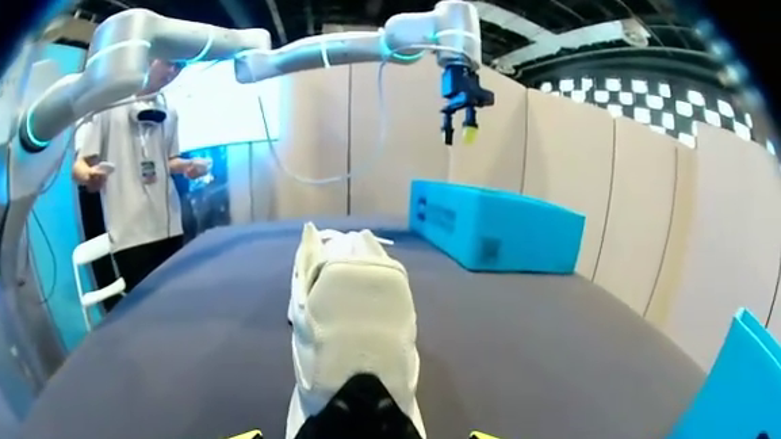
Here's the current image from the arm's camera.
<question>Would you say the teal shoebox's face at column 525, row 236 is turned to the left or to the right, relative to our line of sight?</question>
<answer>Right</answer>
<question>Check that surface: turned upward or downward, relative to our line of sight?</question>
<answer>Down</answer>
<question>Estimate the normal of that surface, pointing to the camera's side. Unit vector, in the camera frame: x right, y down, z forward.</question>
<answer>[0.25, 0.18, -0.95]</answer>
